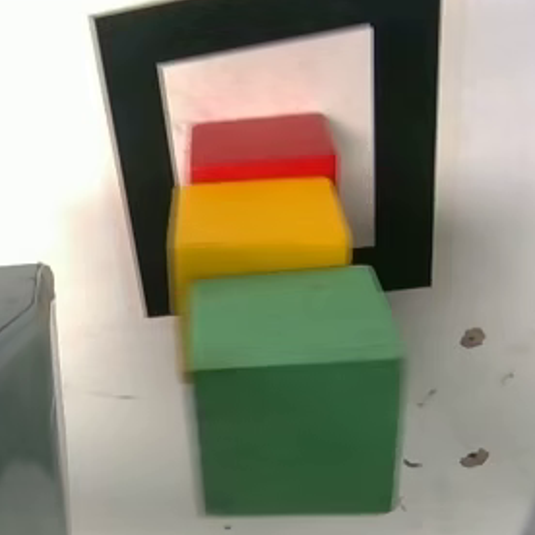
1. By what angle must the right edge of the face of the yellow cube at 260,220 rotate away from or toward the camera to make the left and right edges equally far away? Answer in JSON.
{"turn": "toward", "degrees": 2}
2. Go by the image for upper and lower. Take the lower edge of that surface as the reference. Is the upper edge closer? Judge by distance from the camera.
no
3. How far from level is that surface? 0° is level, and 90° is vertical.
88 degrees
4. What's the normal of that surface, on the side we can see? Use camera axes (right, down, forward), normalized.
(0.02, -0.88, -0.48)
